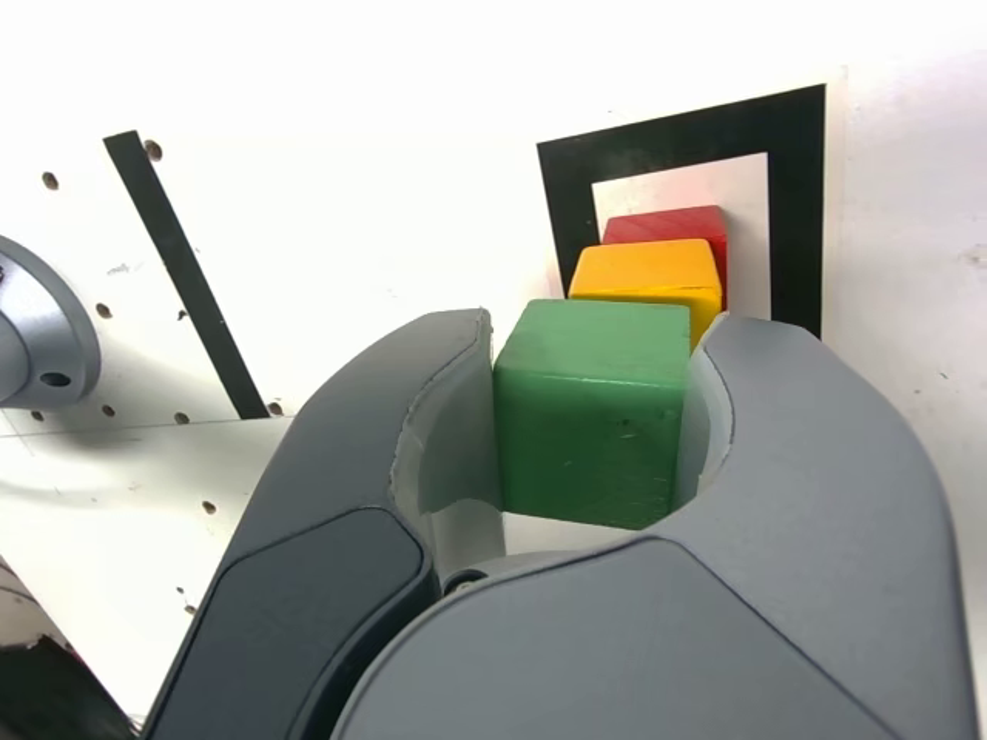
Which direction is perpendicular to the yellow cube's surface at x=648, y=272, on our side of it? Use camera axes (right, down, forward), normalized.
x=-0.15, y=-0.87, z=-0.47
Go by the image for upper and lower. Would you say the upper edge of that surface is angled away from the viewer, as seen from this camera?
yep
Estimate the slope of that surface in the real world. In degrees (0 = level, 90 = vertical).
89°
